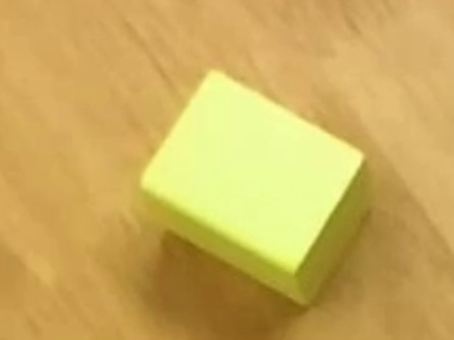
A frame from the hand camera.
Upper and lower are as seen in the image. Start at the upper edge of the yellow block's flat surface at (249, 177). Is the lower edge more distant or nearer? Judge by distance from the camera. nearer
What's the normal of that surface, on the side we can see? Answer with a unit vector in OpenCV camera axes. (-0.06, -0.45, -0.89)
